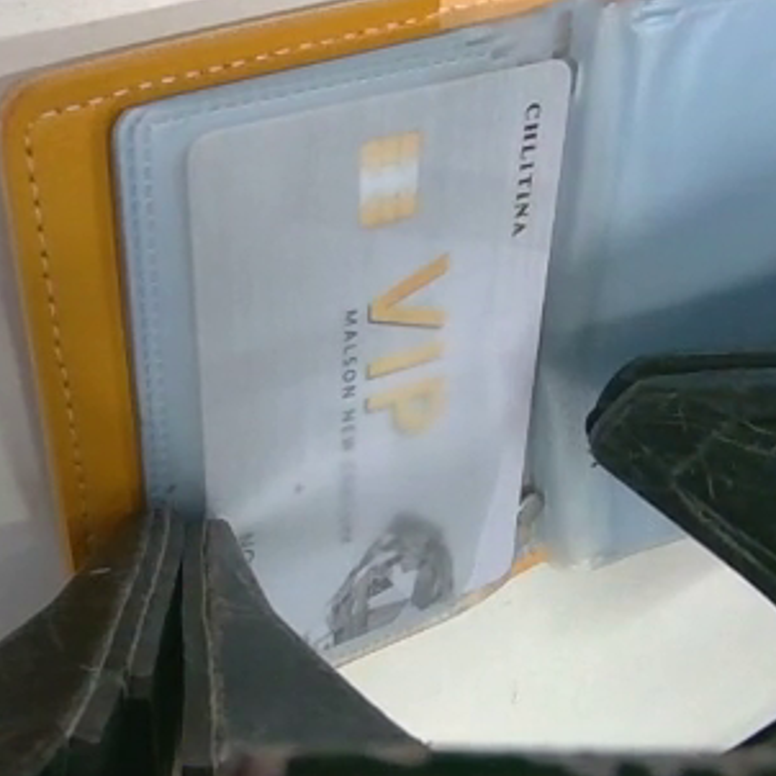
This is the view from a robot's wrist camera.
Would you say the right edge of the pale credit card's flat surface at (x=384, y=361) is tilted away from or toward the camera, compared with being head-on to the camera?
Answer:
Away
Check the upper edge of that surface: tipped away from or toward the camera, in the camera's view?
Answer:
Toward
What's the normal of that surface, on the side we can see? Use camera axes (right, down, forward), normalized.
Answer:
(0.55, 0.42, -0.72)
